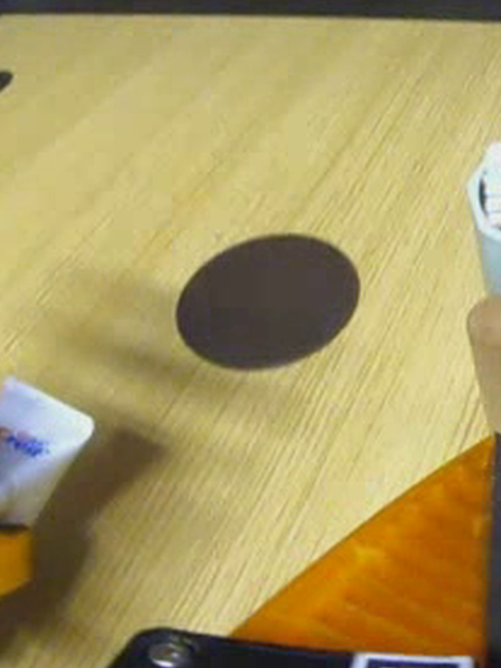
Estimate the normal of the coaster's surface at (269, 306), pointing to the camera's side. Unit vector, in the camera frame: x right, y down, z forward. x=-0.33, y=-0.59, z=-0.74
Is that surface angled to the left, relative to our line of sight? Yes.
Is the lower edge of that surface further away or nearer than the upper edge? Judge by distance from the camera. Nearer.
